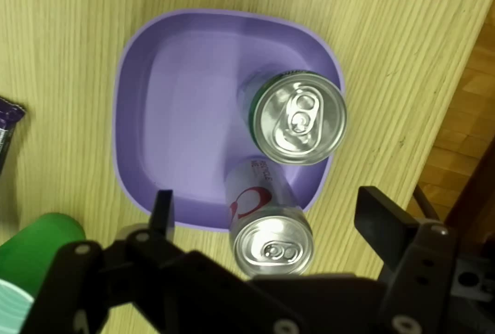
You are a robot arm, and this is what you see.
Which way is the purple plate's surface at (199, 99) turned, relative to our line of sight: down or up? down
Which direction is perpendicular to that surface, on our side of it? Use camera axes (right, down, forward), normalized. x=0.09, y=0.35, z=-0.93
